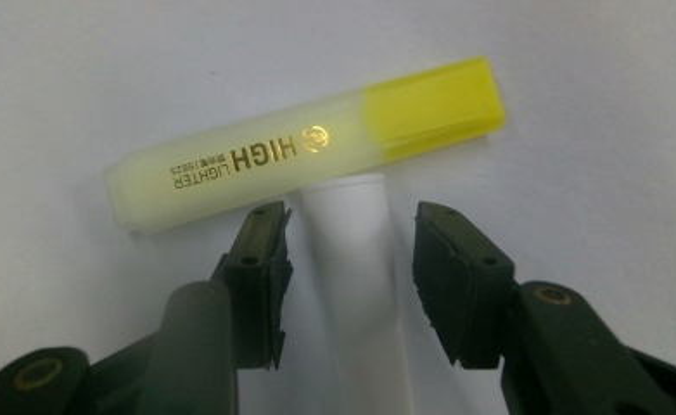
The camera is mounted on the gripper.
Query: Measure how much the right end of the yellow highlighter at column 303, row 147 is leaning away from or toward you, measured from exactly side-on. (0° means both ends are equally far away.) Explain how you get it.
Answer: Ends: right column 498, row 88; left column 111, row 206
Axis, left to right (right, down, forward): [0.95, -0.30, 0.10]
Result: Away from me by 4 degrees.
